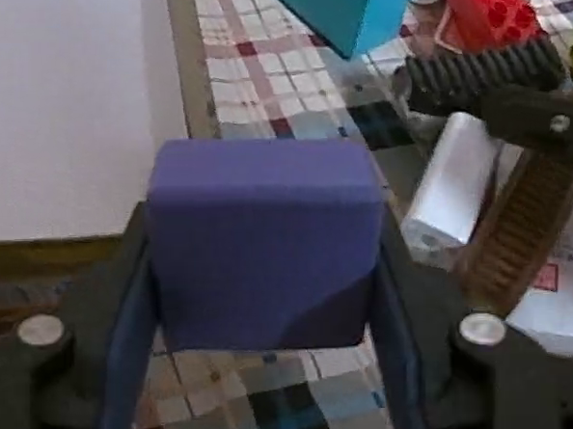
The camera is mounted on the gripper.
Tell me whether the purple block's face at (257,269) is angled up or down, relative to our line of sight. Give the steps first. Normal (right, down, forward): x=0.04, y=0.54, z=-0.84
Result: Down
